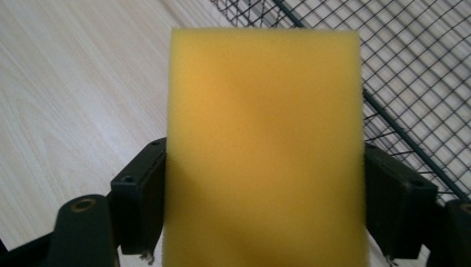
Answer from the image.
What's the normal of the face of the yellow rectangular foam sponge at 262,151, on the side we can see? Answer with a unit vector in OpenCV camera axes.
x=0.02, y=-0.08, z=-1.00

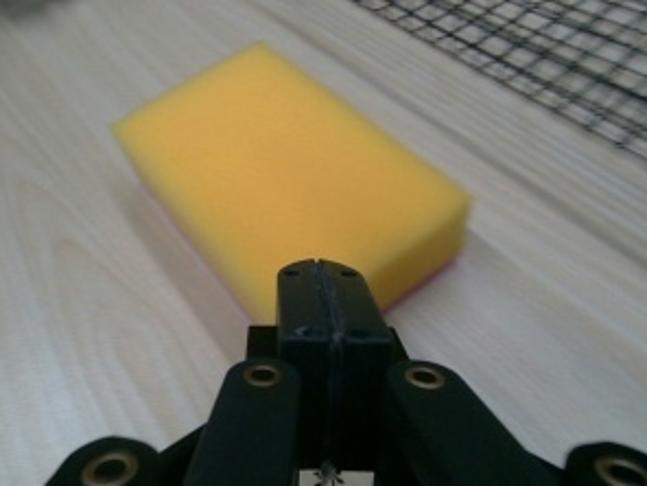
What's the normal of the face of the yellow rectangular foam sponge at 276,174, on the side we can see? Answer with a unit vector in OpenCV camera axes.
x=-0.05, y=-0.54, z=-0.84

